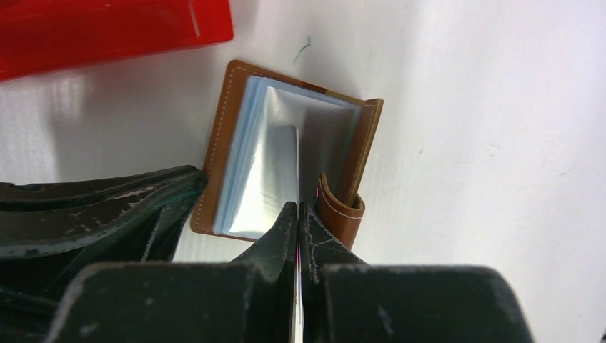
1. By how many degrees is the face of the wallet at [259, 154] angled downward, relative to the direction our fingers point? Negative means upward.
-37
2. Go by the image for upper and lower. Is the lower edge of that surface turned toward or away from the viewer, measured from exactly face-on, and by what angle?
10 degrees away
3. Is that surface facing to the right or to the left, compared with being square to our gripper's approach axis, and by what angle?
8 degrees right
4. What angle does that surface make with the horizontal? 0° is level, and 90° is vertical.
8 degrees
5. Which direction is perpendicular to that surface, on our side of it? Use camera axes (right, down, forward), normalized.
(0.11, 0.23, -0.97)
